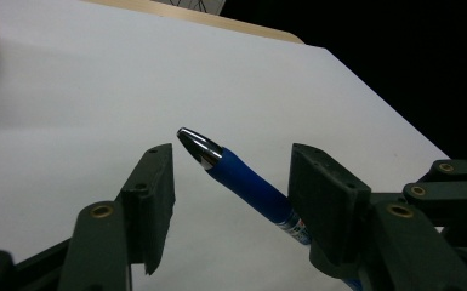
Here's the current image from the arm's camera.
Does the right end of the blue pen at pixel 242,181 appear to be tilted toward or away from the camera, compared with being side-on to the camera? Away.
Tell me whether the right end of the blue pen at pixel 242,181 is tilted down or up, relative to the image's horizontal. Down.
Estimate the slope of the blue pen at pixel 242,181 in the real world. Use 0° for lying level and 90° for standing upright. 18 degrees.
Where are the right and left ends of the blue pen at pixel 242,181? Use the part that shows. 312,239 and 179,129
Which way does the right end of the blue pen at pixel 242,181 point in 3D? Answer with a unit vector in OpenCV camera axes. [0.70, 0.61, 0.36]
